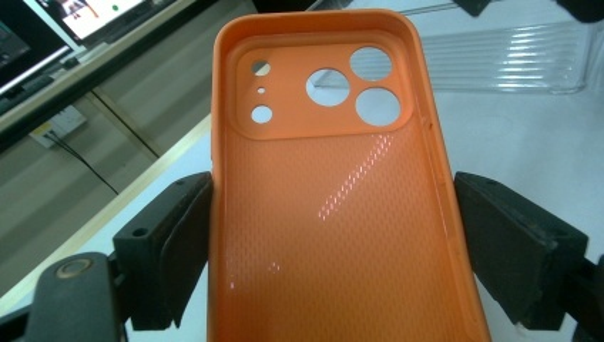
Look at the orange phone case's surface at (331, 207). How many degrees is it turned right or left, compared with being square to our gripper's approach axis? 1 deg right.
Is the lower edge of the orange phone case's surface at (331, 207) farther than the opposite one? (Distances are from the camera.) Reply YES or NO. NO
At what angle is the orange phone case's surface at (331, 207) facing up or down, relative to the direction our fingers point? 38 deg up.
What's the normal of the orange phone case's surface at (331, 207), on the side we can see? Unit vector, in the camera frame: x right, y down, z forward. (0.01, -0.33, -0.94)
